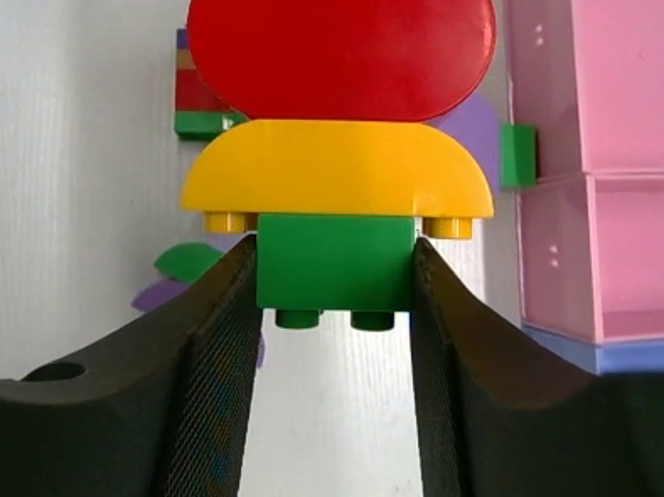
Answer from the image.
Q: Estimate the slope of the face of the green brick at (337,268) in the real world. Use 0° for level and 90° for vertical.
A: 12 degrees
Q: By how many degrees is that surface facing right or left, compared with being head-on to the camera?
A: left by 2 degrees
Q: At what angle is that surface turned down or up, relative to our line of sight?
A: down by 7 degrees
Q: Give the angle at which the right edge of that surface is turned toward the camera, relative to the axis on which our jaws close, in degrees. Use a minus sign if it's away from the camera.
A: 0
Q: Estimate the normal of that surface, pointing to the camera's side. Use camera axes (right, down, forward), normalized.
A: (-0.05, 0.09, -0.99)
